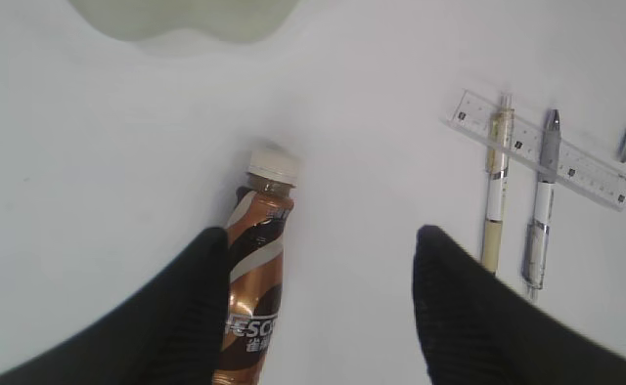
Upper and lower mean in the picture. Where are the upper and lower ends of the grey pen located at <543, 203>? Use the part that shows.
<557, 110> and <529, 298>

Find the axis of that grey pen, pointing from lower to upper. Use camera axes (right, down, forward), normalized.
(0.12, -0.98, -0.17)

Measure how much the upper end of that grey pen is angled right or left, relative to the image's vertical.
9 degrees right

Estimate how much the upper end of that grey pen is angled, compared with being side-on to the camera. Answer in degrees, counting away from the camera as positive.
-7

